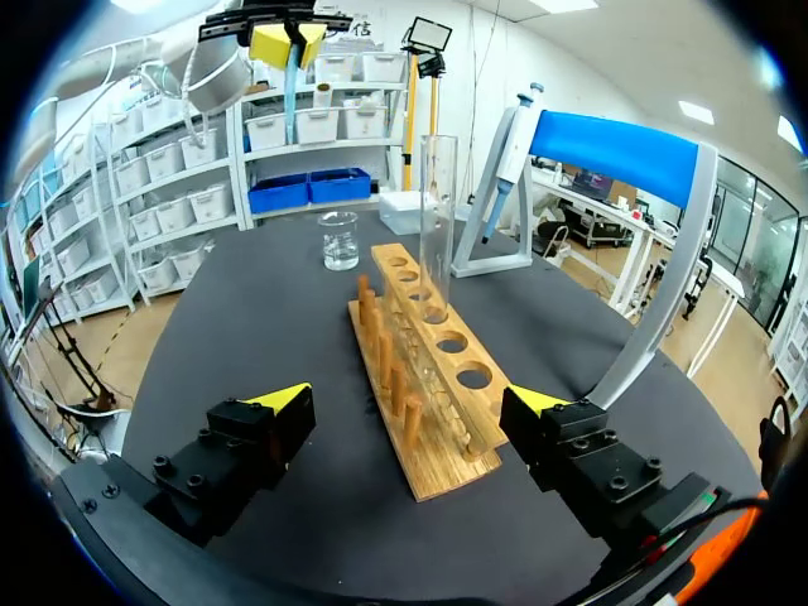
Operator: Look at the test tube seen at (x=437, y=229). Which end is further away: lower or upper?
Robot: Lower
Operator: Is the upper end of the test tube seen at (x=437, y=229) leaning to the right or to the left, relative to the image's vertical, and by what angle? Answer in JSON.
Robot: {"direction": "right", "degrees": 2}
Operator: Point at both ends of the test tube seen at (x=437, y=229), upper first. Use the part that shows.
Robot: (x=438, y=135) and (x=433, y=323)
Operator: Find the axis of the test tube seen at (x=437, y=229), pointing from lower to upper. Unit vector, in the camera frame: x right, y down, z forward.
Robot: (-0.03, -0.82, -0.58)
